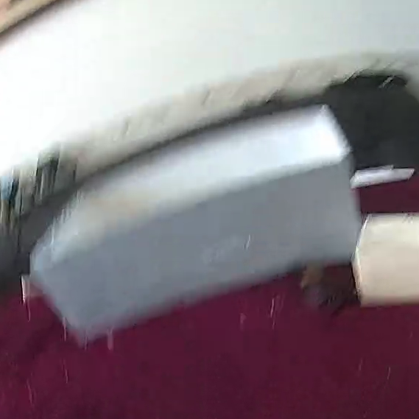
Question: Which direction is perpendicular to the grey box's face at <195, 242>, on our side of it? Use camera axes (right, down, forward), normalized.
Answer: [-0.08, 0.43, -0.90]

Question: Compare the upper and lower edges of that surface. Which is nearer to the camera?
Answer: Upper

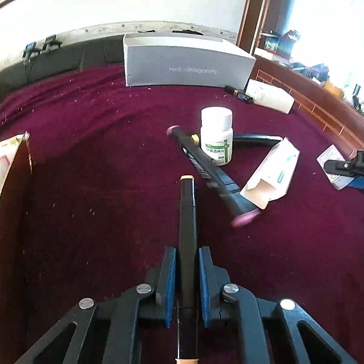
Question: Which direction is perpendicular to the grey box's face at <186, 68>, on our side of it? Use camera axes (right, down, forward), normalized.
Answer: [0.24, 0.82, -0.51]

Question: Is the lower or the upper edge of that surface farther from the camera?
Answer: Lower

